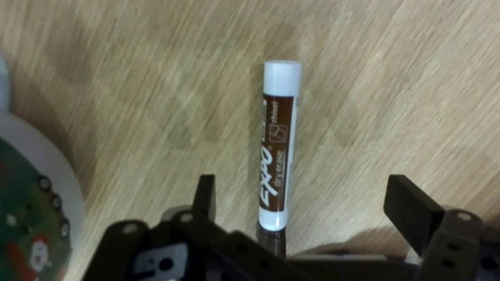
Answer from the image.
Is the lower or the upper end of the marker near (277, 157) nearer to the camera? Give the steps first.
Ends: upper (283, 60); lower (271, 254)
Axis, lower to upper (right, down, forward): (0.02, -0.93, -0.36)
Result: upper

